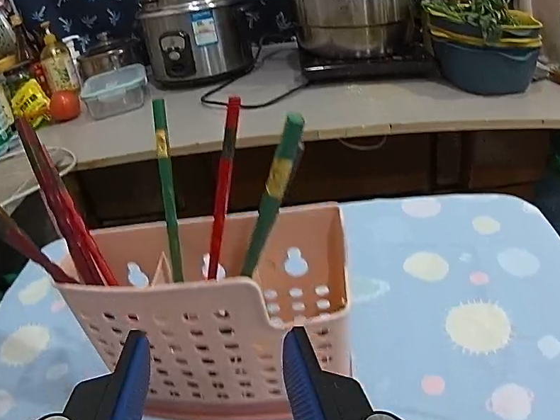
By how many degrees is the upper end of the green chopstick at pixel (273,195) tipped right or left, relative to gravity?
Right by 23 deg

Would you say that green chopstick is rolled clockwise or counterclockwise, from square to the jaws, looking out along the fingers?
Clockwise

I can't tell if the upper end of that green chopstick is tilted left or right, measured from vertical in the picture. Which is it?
Right

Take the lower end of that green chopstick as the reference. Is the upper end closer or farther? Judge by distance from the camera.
Closer

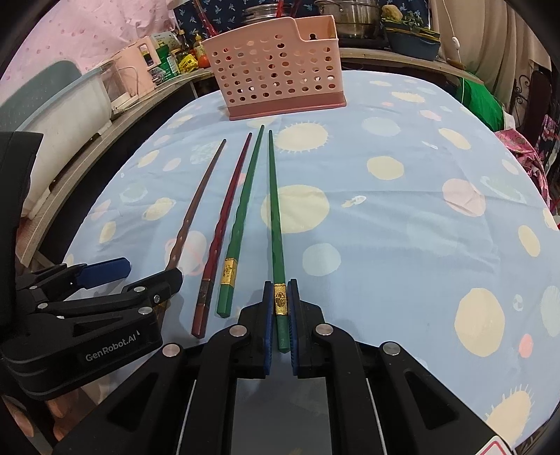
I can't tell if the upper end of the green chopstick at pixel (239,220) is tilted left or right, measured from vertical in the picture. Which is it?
Right

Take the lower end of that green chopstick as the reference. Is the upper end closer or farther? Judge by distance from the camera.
Farther

